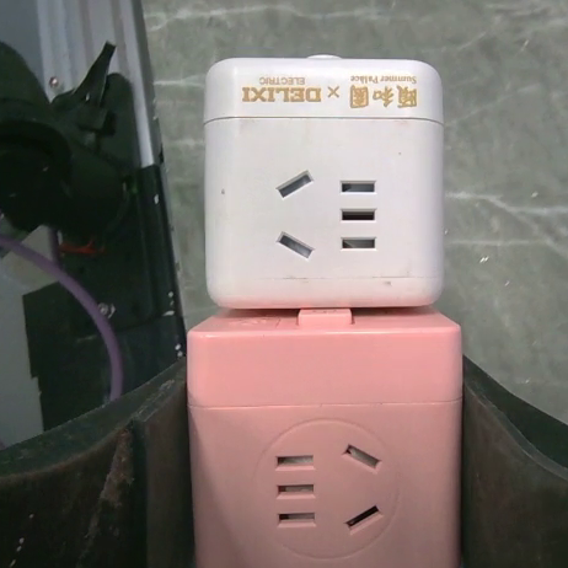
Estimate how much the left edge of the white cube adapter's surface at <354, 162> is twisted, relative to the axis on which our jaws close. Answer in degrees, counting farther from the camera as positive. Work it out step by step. Normal (right, down, forward): (-0.08, 0.01, -1.00)
Line between the fingertips: (0.99, 0.00, -0.13)
Result: -3
